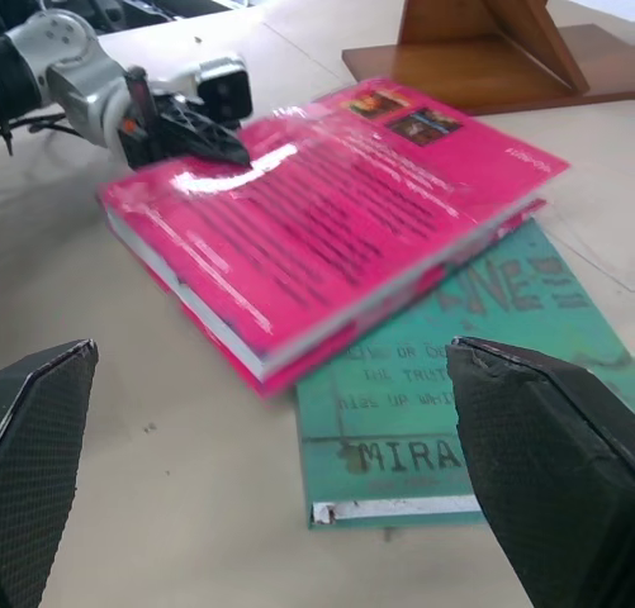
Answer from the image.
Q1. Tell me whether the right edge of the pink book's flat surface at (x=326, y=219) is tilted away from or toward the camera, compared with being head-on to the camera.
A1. away from the camera

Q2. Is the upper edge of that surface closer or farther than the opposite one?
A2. farther

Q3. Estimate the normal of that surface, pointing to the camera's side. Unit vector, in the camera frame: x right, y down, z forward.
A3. (0.09, -0.65, -0.76)

